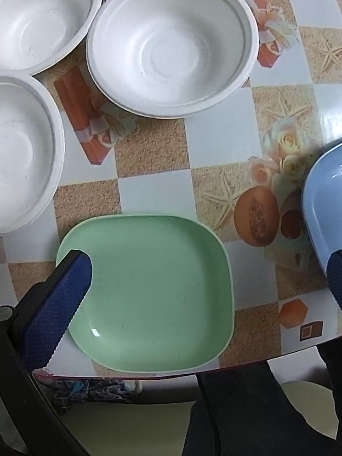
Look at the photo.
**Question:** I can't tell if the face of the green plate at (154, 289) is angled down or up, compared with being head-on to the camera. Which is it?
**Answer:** Down.

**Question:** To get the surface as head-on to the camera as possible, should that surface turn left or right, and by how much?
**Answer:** Turn it 5° right.

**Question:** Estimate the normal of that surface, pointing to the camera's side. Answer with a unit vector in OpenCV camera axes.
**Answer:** [-0.02, 0.13, -0.99]

